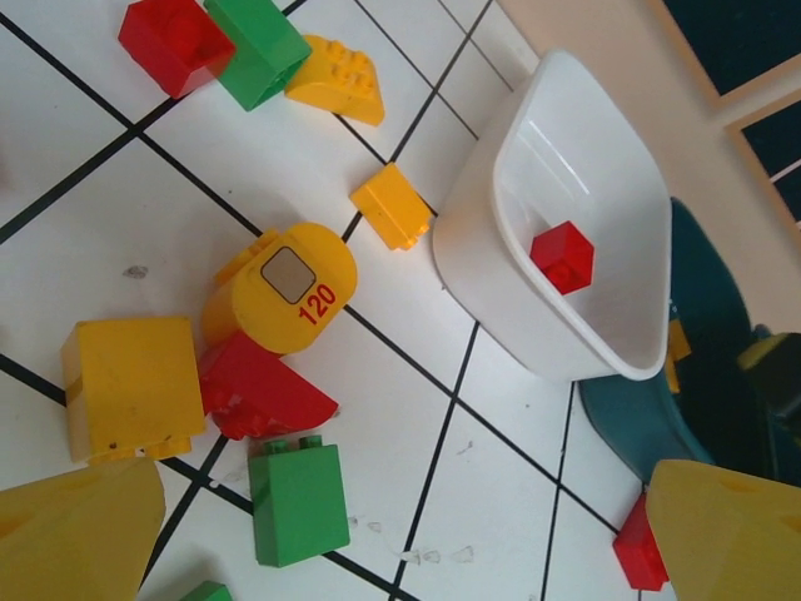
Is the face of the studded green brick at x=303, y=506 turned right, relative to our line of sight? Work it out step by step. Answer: Normal (right, down, forward): [0.66, -0.33, -0.68]
Result: yep
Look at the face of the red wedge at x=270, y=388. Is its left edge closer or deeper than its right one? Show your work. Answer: Normal (right, down, forward): [0.63, -0.29, -0.72]
Result: closer
